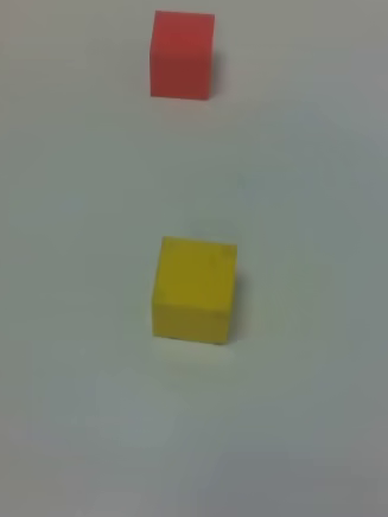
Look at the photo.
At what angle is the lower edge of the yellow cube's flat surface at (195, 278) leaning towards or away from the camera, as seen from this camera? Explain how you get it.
Normal (right, down, forward): [0.02, -0.55, -0.83]
Result: 32 degrees towards the camera
